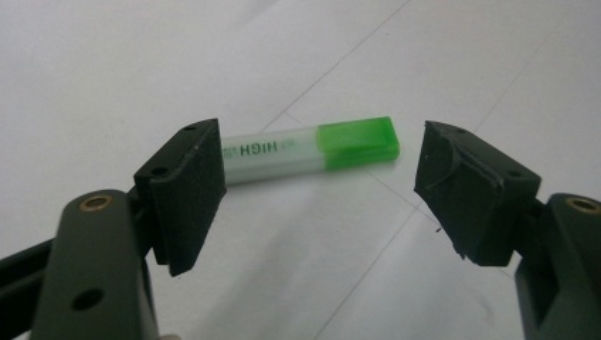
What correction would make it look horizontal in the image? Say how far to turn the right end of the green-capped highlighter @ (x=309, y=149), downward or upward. Turn it 9° down
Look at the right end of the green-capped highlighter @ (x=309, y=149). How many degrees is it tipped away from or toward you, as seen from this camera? 5° away
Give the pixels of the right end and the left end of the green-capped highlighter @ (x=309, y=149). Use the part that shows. (x=398, y=135) and (x=222, y=162)
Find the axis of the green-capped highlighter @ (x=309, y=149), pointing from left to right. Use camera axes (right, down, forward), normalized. x=0.99, y=-0.15, z=0.04
